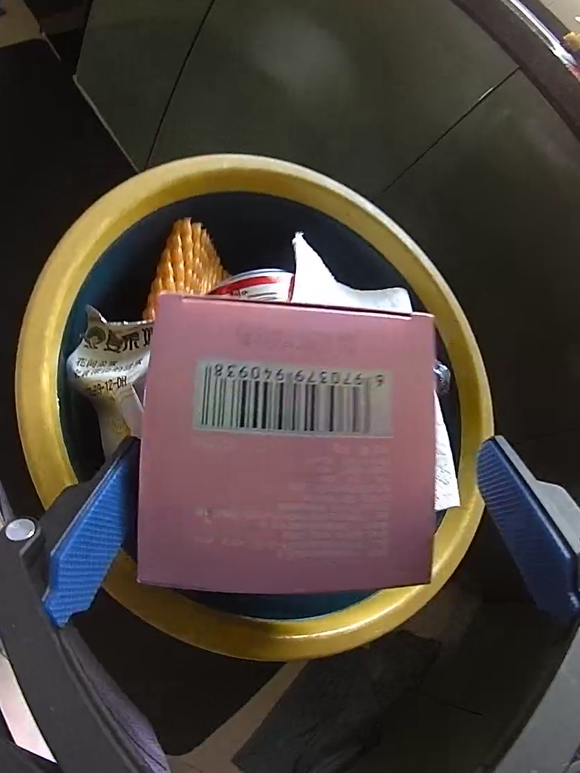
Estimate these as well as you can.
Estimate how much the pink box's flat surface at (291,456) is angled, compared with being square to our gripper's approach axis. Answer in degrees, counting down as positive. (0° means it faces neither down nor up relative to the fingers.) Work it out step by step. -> Normal (right, down, forward): x=0.12, y=-0.14, z=-0.98
Fingers: x=0.04, y=-0.39, z=0.92
Result: -32
